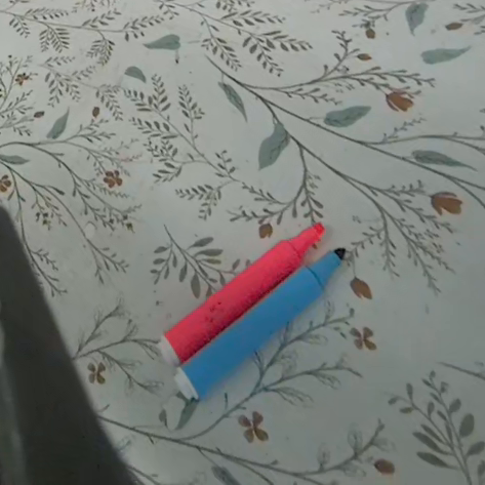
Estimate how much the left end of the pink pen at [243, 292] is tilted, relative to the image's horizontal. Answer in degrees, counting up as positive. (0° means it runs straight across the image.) -39
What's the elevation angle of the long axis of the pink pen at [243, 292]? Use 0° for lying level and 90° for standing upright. 1 degree
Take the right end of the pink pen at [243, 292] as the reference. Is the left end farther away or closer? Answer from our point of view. closer
